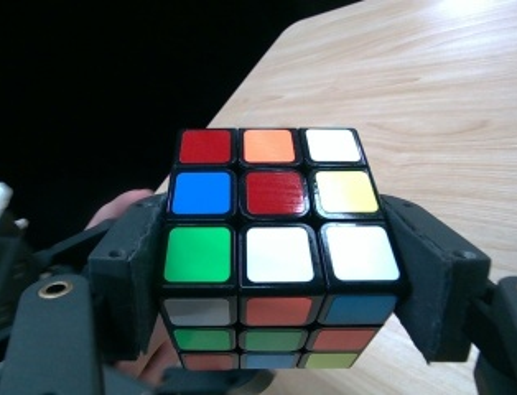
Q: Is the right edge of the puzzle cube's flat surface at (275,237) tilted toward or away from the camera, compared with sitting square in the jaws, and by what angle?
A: 0 degrees
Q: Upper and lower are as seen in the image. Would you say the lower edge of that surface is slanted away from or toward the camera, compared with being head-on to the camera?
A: Toward the camera
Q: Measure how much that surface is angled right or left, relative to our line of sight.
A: Right by 6 degrees
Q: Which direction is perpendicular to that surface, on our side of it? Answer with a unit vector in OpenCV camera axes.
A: [0.05, -0.60, -0.80]
